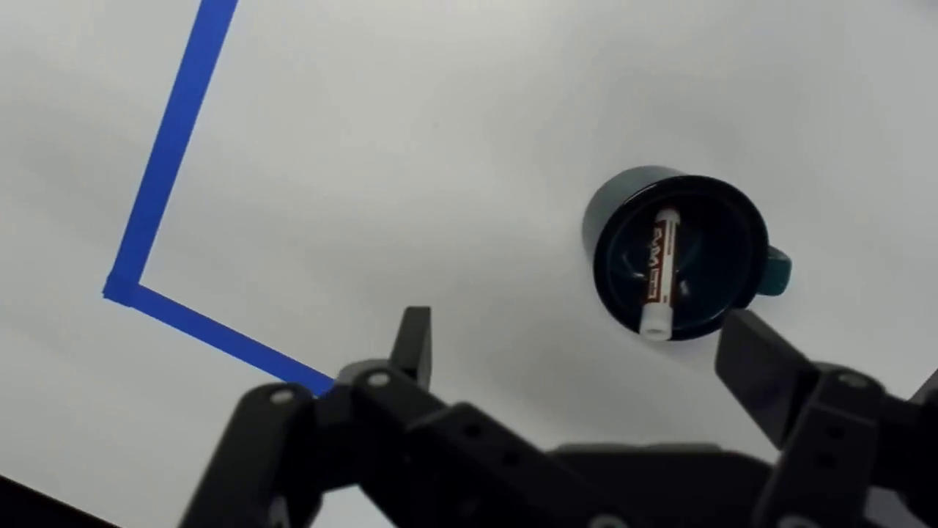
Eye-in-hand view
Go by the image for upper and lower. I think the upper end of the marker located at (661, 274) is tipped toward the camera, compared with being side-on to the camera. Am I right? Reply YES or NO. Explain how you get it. Ends: upper (667, 207); lower (656, 340)
Axis, lower to upper (right, down, forward): [0.24, -0.85, 0.48]
Result: NO
